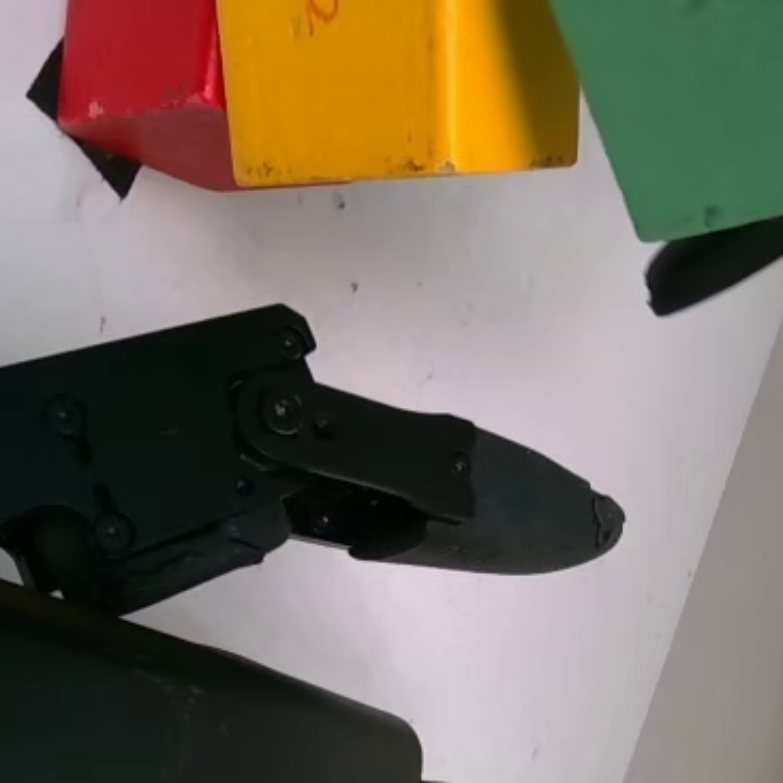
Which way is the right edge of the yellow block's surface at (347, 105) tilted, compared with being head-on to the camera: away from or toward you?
Toward me
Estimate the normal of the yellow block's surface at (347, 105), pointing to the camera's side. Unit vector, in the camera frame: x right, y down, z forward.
x=-0.59, y=0.23, z=-0.77
